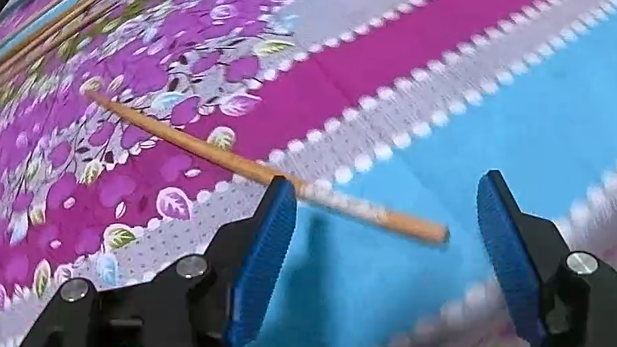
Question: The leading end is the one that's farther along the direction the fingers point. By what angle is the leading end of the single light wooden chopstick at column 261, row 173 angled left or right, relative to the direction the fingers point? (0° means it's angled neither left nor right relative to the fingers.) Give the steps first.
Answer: Ends: left column 84, row 91; right column 449, row 237
Axis, right to left (right, down, forward): x=-0.81, y=-0.28, z=0.51
Fingers: x=0.17, y=-0.45, z=0.88
Result: 64° left

